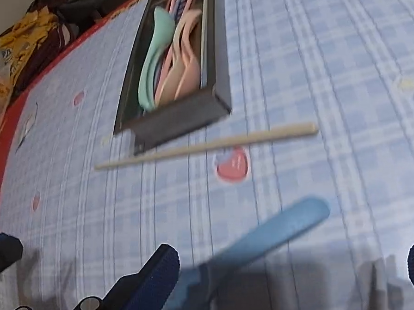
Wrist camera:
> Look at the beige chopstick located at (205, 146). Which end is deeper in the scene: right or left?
left
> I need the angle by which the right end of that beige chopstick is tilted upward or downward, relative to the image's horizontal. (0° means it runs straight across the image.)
10 degrees up
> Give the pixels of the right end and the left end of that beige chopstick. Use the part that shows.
(318, 127) and (95, 169)
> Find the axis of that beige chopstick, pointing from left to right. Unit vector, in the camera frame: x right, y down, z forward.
x=0.85, y=-0.14, z=-0.51
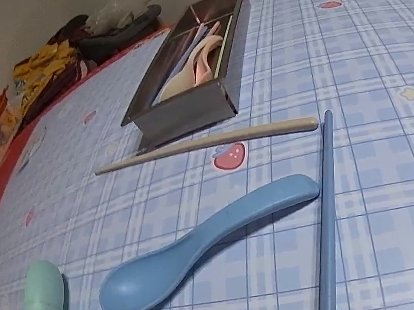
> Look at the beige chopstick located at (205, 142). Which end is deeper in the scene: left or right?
left
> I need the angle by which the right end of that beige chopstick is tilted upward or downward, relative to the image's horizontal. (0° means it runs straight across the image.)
13 degrees up
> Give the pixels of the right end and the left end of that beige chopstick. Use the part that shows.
(319, 123) and (94, 173)
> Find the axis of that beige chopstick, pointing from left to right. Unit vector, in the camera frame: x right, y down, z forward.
x=0.83, y=-0.15, z=-0.53
